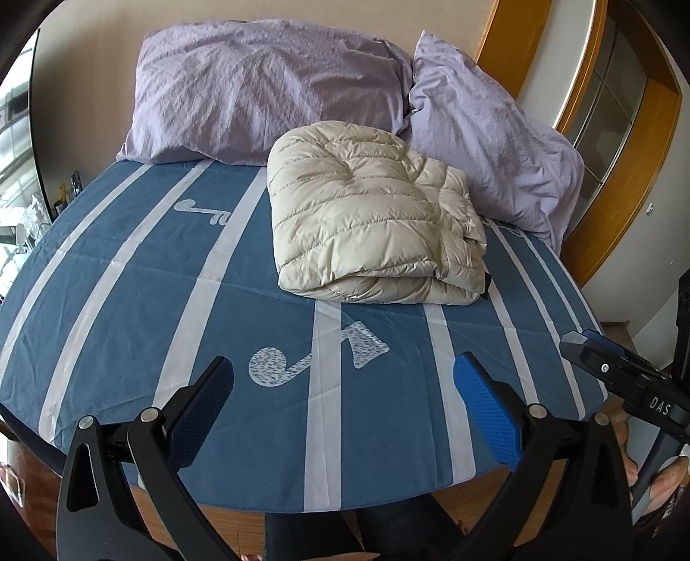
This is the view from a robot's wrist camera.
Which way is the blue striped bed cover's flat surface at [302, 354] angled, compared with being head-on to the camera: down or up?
Up.
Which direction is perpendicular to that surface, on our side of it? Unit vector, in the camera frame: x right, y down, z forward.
x=0.25, y=-0.67, z=-0.70
